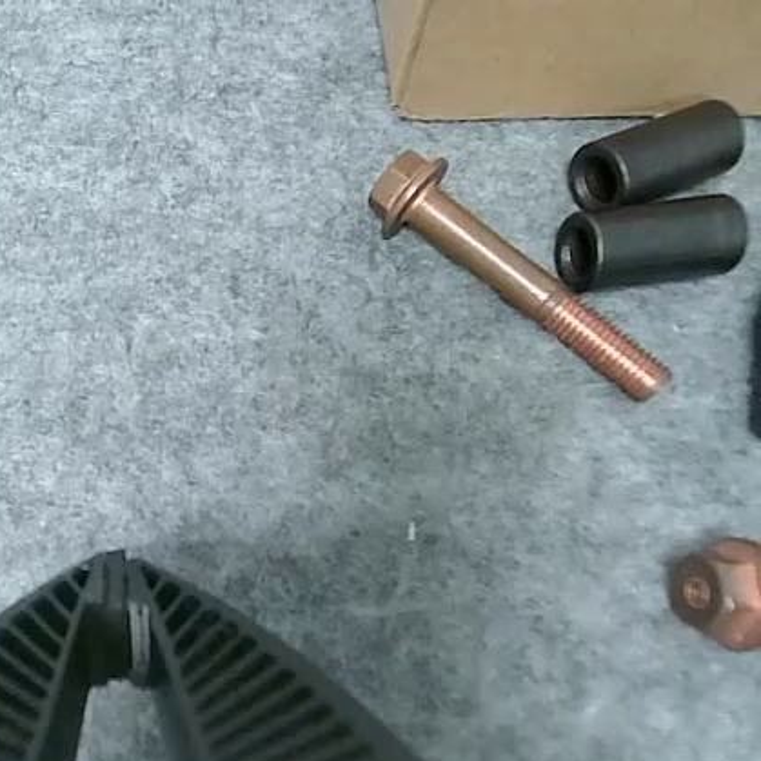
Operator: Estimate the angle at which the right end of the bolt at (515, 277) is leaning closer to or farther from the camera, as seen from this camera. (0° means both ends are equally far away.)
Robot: 4 degrees closer
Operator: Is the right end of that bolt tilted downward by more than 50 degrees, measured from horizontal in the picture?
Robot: no
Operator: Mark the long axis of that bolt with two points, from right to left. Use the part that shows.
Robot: (657, 391) and (383, 172)
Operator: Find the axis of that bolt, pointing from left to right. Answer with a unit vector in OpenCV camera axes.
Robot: [0.74, 0.67, -0.10]
